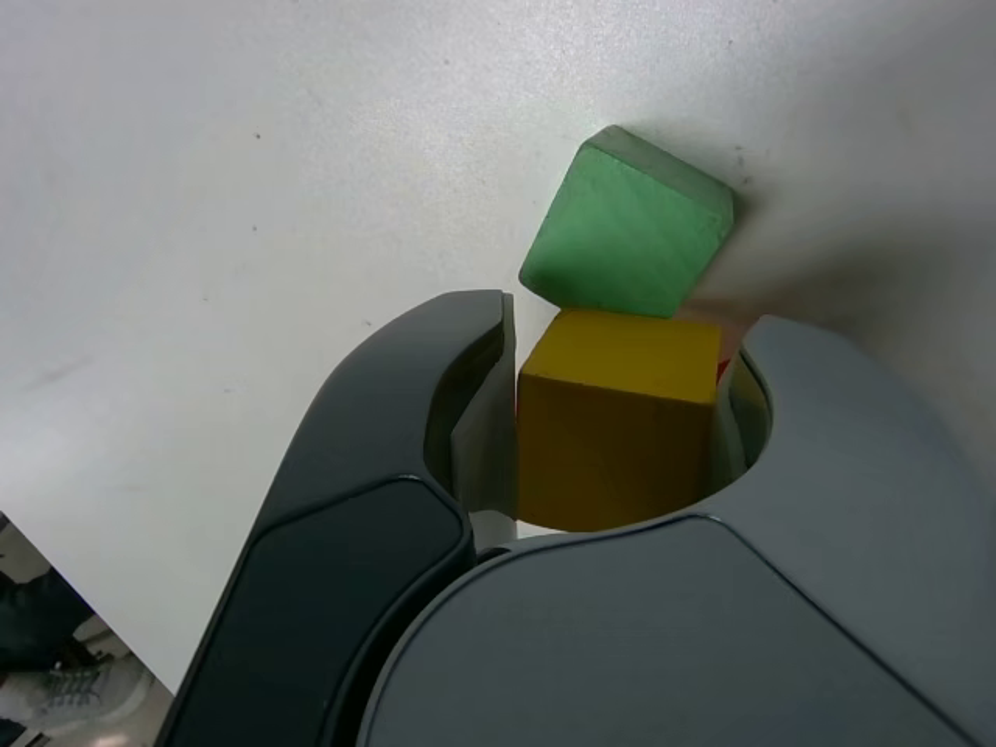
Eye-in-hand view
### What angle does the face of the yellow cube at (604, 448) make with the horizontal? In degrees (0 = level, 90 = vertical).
10°

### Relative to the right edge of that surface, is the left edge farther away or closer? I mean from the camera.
farther away

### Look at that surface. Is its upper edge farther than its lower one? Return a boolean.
false

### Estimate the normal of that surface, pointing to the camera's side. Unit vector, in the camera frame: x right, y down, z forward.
[-0.32, 0.28, -0.90]

